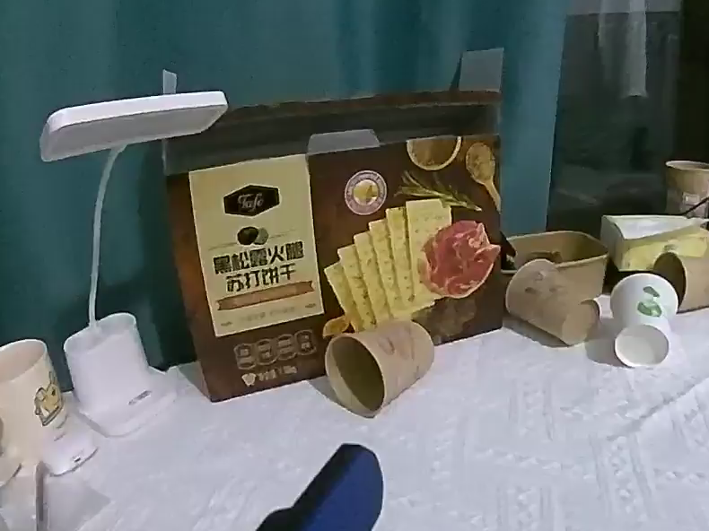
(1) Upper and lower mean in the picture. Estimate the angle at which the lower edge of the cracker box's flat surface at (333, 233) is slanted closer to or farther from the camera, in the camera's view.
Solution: Farther from the camera by 14°
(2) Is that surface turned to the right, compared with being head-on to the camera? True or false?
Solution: True
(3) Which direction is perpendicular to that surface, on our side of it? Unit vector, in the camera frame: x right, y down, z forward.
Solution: [0.24, 0.28, -0.93]
